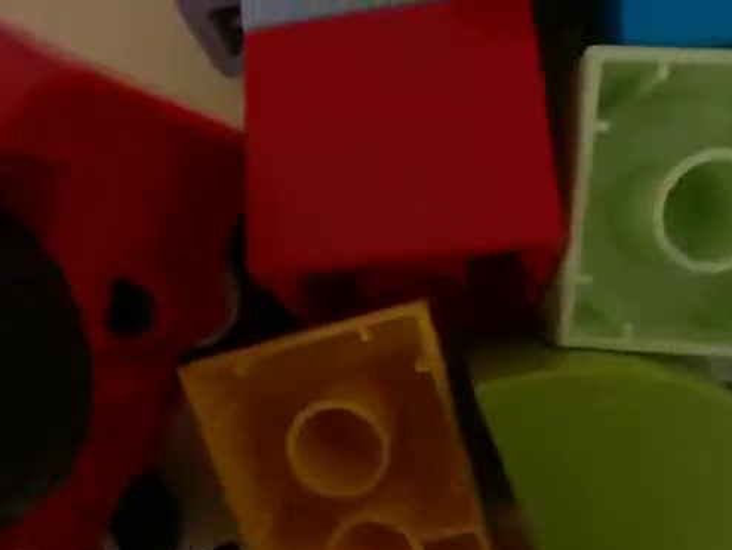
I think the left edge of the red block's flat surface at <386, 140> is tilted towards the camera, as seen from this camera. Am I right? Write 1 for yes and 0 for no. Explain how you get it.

Normal (right, down, forward): (-0.17, -0.22, -0.96)
Result: 0

